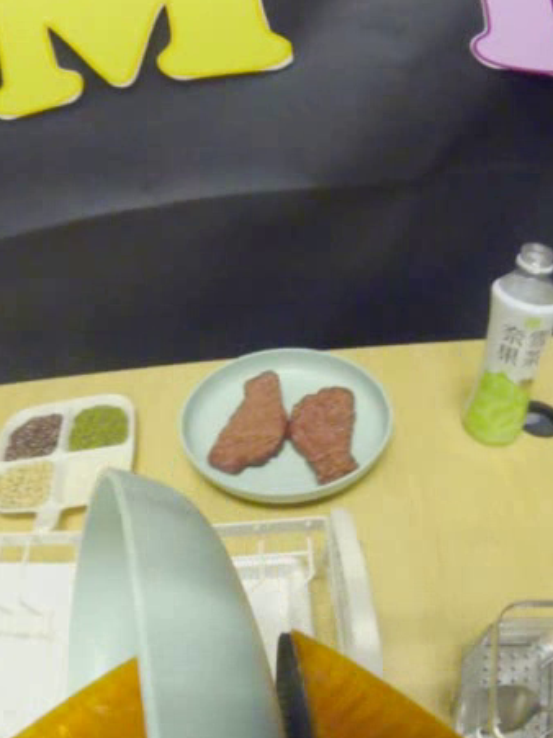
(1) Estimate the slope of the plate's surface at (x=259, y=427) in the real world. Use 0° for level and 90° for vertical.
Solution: 4°
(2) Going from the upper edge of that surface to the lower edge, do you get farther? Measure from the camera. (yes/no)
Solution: no
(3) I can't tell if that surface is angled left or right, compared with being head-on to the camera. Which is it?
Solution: left
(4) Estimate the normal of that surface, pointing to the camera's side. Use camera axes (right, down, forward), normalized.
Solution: (-0.13, -0.77, -0.62)
